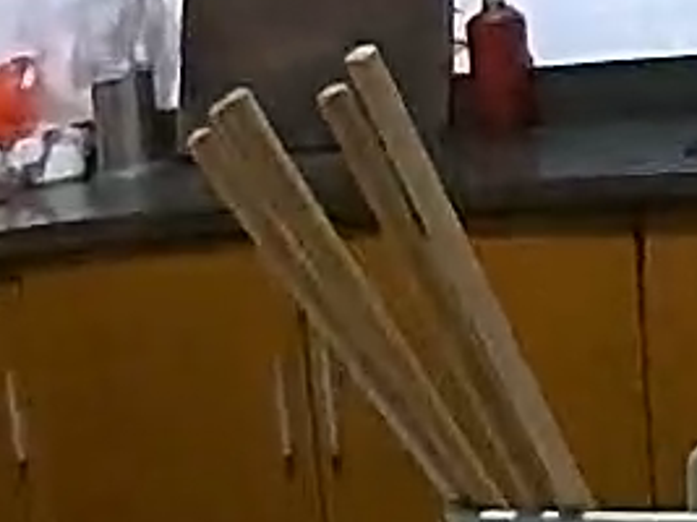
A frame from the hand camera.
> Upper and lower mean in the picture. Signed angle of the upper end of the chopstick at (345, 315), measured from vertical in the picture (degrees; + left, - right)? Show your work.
Ends: upper (210, 108); lower (487, 520)
Result: 34
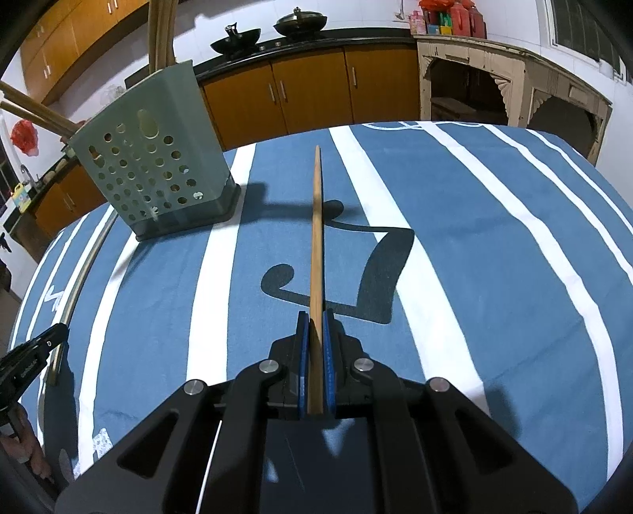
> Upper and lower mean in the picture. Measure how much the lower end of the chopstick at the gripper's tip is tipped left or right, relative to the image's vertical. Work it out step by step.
Ends: lower (315, 414); upper (317, 145)
Result: 0°
